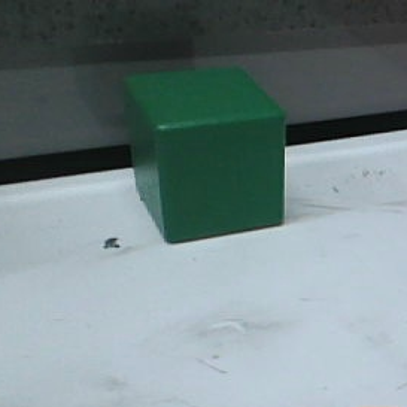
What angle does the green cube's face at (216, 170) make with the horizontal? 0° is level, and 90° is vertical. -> 89°
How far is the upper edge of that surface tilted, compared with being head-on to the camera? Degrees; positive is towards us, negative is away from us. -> 26
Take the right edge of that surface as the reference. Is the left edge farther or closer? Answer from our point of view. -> Closer
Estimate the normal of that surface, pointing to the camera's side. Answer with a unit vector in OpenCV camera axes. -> [0.28, 0.46, -0.84]
